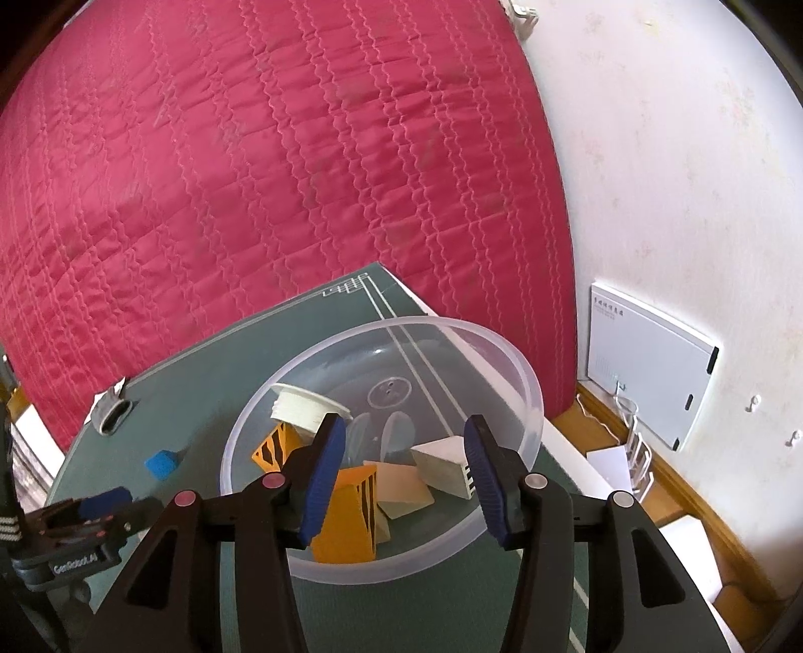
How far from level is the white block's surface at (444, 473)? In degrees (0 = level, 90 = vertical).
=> 81°.
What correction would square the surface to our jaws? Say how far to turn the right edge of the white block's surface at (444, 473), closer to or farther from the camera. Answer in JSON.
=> {"turn": "farther", "degrees": 31}
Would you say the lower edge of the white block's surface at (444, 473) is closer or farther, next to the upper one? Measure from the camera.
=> Farther.
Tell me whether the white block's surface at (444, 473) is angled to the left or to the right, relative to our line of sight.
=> Left.
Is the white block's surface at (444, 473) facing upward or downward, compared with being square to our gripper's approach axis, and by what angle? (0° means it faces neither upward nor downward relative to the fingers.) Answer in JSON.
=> {"direction": "down", "degrees": 16}
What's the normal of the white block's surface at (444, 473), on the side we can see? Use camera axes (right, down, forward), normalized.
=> [-0.52, 0.41, -0.75]
